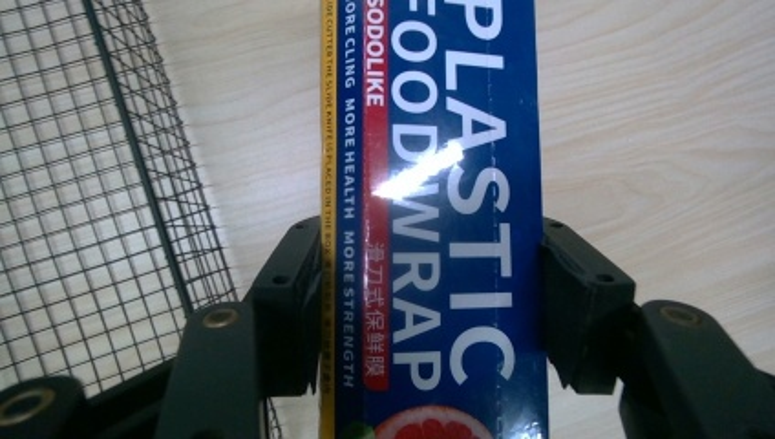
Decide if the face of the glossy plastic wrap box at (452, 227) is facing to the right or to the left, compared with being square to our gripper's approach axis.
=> To the right
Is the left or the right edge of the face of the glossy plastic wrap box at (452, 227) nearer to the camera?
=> The left edge
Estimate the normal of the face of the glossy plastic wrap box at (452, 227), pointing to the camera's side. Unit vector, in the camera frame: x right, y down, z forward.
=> x=0.15, y=-0.13, z=-0.98
